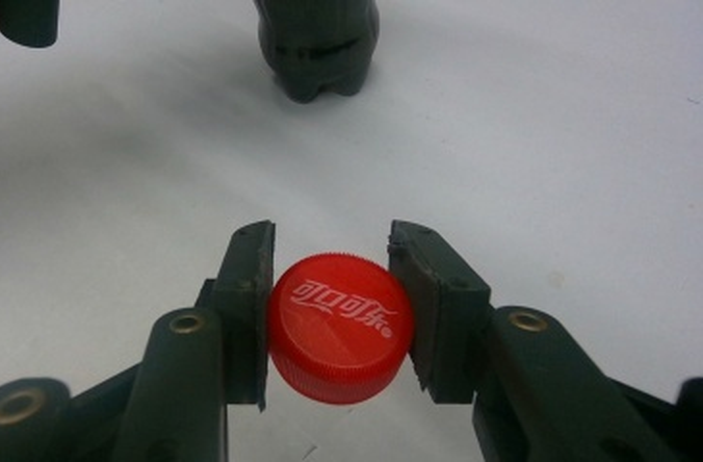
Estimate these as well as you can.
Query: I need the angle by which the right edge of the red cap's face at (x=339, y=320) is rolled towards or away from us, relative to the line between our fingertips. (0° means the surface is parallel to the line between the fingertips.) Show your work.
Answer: Normal (right, down, forward): x=0.16, y=-0.60, z=-0.79
Line between the fingertips: x=0.99, y=0.01, z=0.14
Result: Away from us by 3°
